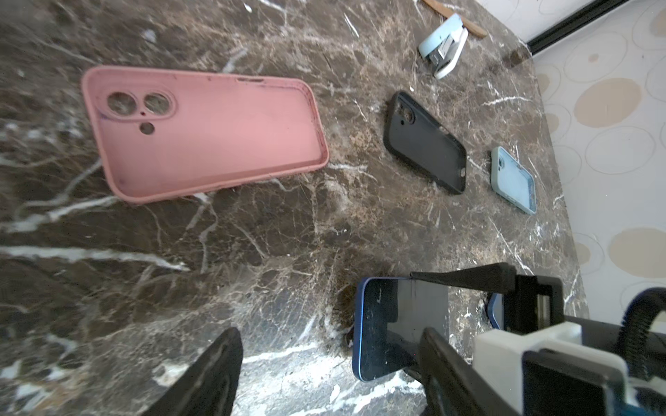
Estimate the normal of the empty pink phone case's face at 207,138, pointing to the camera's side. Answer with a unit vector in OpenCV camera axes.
[0.55, -0.15, -0.82]
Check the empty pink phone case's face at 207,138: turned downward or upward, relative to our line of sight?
Up.
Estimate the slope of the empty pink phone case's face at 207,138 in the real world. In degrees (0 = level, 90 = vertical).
1°.
